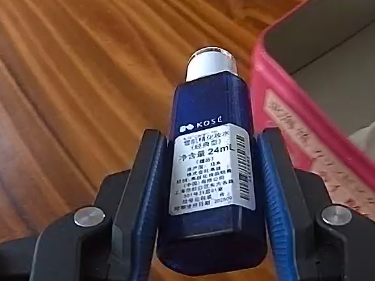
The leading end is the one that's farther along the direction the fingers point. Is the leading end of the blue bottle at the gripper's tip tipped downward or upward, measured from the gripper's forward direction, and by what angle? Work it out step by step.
Ends: upper (211, 47); lower (212, 275)
Axis, lower to upper (right, down, forward): (0.05, -0.70, 0.72)
Fingers: (0.03, -0.50, 0.87)
Result: 14 deg up

